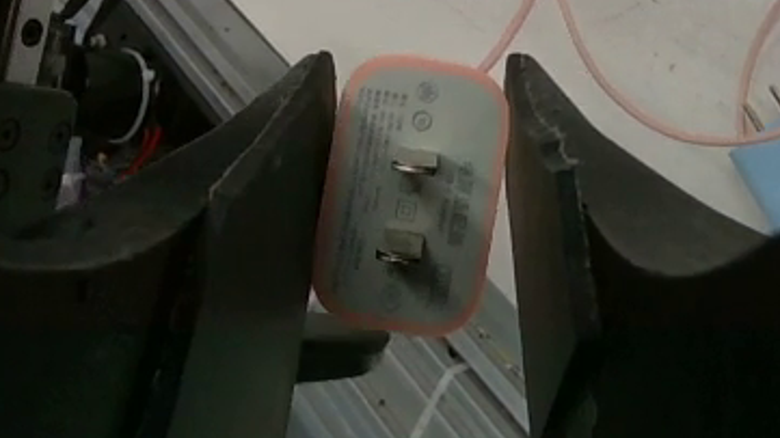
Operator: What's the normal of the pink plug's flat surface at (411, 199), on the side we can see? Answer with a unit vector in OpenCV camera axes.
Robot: (-0.10, 0.05, -0.99)
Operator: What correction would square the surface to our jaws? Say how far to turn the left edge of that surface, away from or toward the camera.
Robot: Turn it 2° toward the camera
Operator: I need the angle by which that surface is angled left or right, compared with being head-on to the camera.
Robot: 4° left
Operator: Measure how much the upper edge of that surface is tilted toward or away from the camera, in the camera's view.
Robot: 2° toward
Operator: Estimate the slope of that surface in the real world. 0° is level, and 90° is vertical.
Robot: 36°
